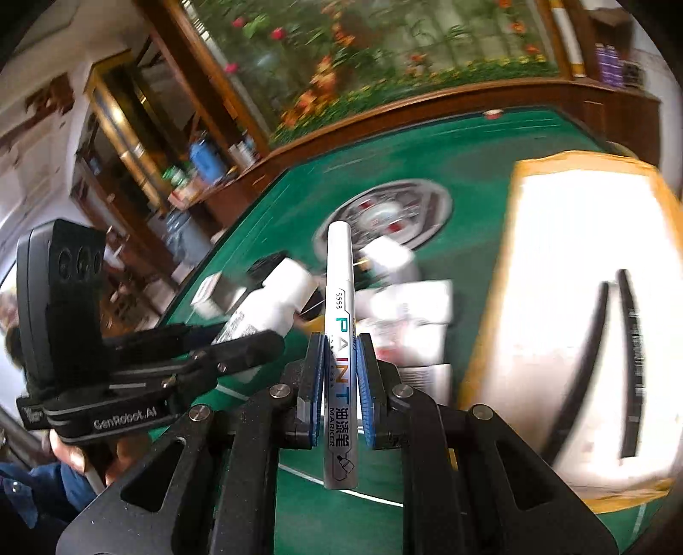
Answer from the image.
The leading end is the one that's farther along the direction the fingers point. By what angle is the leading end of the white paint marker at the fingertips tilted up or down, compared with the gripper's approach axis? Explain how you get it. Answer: Ends: upper <339, 221>; lower <343, 489>
Axis, lower to upper (right, down, forward): (-0.02, -0.83, 0.55)
Fingers: (-0.01, -0.25, 0.97)
Result: up by 42°
